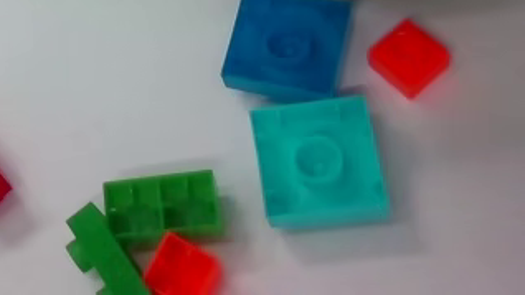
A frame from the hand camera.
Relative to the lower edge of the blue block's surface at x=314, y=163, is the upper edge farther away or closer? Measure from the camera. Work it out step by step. Normal (right, down, forward): x=-0.14, y=-0.35, z=-0.93
Result: Farther away.
